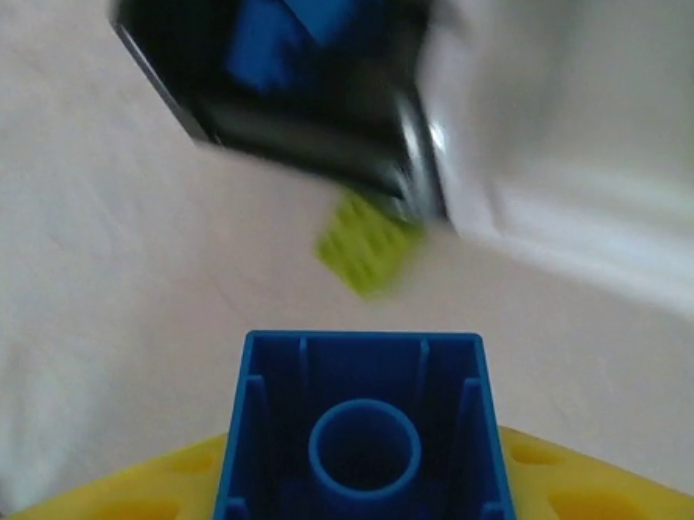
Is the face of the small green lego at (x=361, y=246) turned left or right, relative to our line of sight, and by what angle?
26 degrees left
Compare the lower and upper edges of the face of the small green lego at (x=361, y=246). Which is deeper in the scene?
the lower edge
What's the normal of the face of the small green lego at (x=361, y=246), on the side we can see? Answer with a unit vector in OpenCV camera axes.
[-0.46, 0.14, -0.88]
